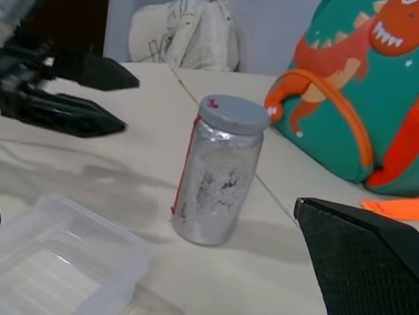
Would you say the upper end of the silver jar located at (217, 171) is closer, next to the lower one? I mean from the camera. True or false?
True
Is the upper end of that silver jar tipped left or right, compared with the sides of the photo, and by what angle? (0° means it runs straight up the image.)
Right by 15°
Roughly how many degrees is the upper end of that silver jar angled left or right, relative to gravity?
Left by 2°
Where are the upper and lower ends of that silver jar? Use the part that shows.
(237, 97) and (197, 243)
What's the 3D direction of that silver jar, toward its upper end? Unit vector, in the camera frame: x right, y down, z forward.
x=0.22, y=-0.89, z=-0.41
